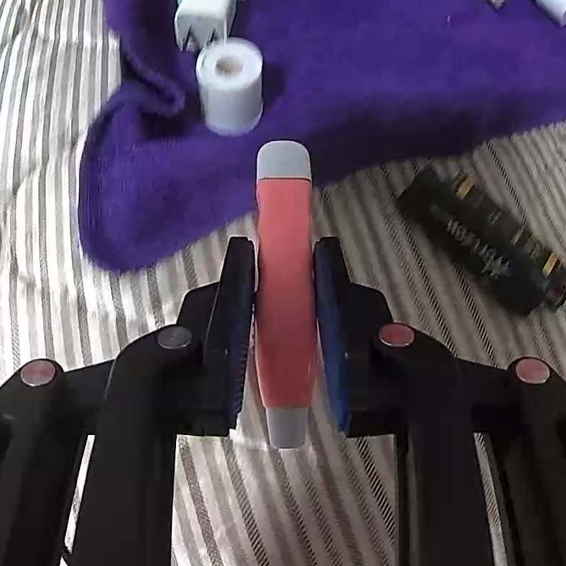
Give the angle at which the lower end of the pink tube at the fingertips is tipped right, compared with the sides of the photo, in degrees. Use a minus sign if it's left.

1

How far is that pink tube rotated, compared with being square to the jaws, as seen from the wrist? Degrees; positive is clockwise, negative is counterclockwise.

-1

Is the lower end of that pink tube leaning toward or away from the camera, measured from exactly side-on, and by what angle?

8 deg toward

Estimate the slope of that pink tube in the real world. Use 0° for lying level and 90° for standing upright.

7 deg

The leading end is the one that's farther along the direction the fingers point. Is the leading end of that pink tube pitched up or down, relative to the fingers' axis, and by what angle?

47 deg up

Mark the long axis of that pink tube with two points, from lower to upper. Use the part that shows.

(x=287, y=448) and (x=282, y=141)

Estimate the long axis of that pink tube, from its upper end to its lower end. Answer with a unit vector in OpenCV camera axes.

(0.02, 0.99, -0.15)

